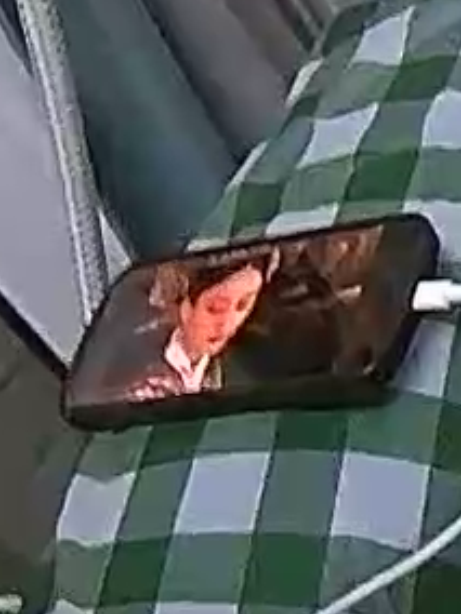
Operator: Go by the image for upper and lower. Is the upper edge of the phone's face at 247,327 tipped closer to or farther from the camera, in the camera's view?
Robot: farther from the camera
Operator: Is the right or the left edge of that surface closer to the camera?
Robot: the right edge
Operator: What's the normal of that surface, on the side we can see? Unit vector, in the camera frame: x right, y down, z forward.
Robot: (-0.53, -0.64, -0.55)
